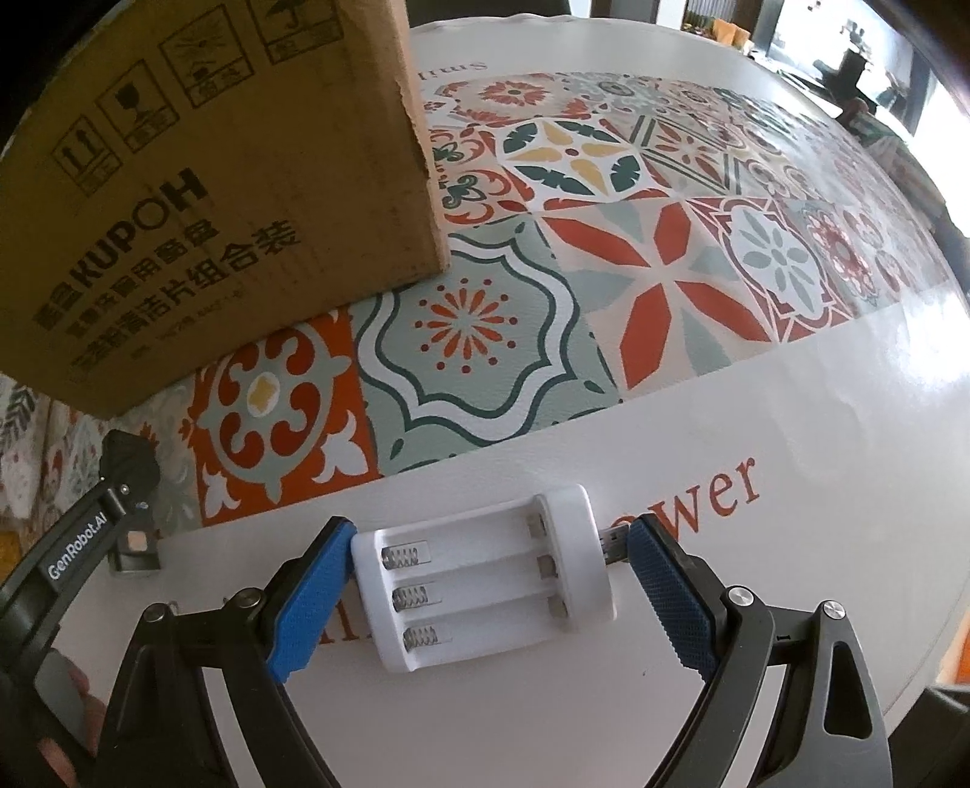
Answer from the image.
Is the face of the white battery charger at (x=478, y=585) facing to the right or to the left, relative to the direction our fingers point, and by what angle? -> 0 deg
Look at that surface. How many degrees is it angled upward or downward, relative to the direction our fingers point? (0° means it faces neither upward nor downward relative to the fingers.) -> 31 deg upward
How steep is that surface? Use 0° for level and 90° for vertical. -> 3 deg
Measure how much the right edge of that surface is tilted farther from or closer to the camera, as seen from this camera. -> 2 deg closer to the camera
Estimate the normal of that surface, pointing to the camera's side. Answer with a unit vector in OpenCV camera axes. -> (-0.01, -0.34, -0.94)
